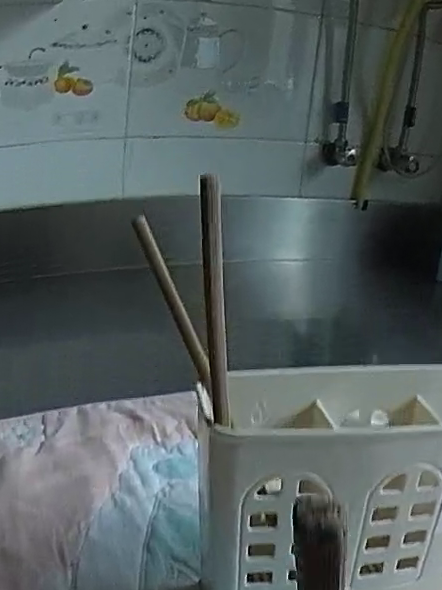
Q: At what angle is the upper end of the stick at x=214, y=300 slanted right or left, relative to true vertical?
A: Left by 5°.
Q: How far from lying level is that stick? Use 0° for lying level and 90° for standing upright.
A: 83°.
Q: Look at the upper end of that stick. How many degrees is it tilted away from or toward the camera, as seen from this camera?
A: Toward by 25°.
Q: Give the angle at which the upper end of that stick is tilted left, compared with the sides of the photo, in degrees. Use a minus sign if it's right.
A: 2
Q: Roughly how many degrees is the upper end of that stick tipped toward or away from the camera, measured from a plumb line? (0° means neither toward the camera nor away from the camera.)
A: Toward by 5°.
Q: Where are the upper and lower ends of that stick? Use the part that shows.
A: x=210, y=175 and x=221, y=427
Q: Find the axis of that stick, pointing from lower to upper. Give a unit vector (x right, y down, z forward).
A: x=-0.04, y=-0.91, z=-0.40
